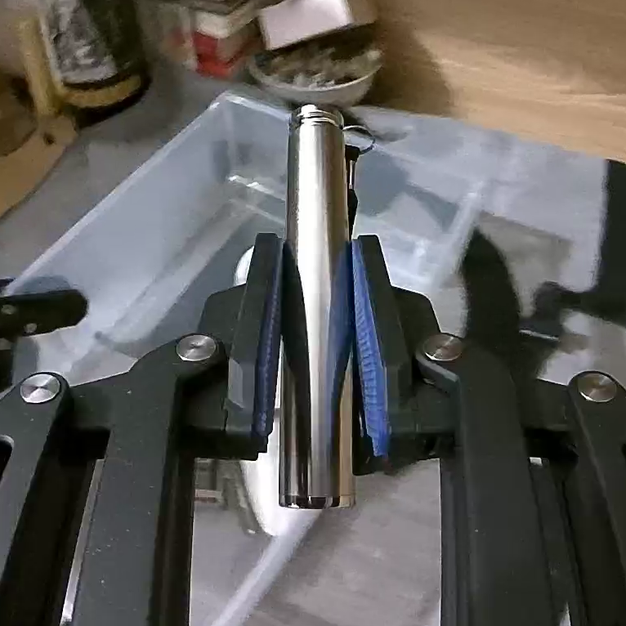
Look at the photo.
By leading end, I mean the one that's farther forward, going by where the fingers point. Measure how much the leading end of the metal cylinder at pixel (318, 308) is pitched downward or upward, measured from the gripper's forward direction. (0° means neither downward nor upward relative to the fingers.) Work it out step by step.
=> Ends: upper (321, 105); lower (314, 508)
Axis, lower to upper (right, down, forward): [0.02, -0.97, 0.23]
Fingers: [0.00, -0.58, 0.81]
Result: 41° up
